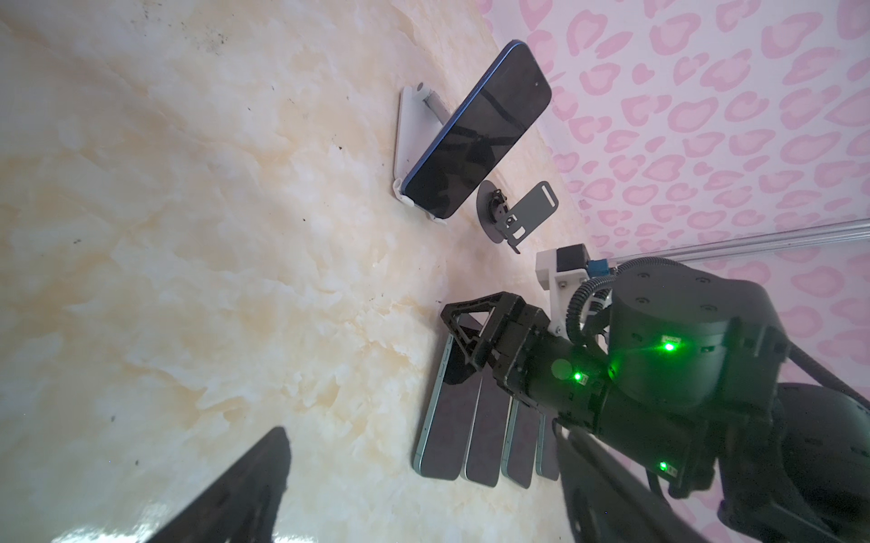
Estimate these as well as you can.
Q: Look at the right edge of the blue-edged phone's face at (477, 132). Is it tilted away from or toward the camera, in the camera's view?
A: Away.
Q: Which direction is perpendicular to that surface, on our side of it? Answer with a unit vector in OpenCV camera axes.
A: [0.39, 0.70, -0.59]
